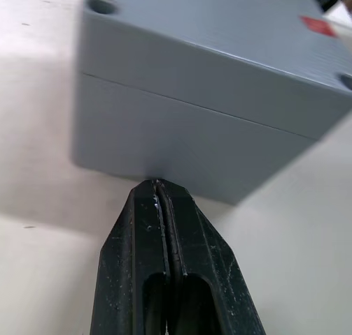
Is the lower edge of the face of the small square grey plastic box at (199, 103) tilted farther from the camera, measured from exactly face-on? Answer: Yes.
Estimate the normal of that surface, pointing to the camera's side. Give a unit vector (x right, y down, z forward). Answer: (0.00, 0.77, -0.64)
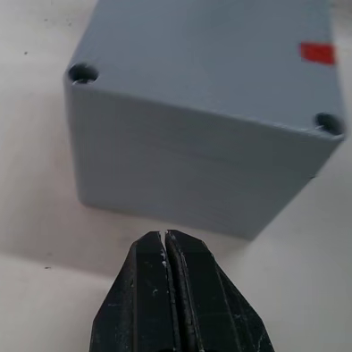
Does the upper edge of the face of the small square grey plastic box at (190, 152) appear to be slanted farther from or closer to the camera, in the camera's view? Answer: Closer.
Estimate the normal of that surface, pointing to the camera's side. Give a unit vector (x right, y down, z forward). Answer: (-0.12, 0.78, -0.61)
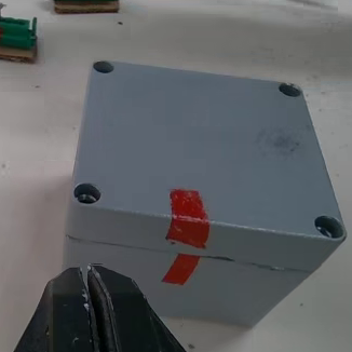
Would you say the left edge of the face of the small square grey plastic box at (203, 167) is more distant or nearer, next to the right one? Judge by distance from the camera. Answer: Nearer.
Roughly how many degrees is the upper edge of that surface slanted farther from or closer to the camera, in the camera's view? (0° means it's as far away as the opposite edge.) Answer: 47° farther.
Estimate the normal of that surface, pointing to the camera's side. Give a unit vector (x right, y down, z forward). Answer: (0.26, -0.69, -0.68)
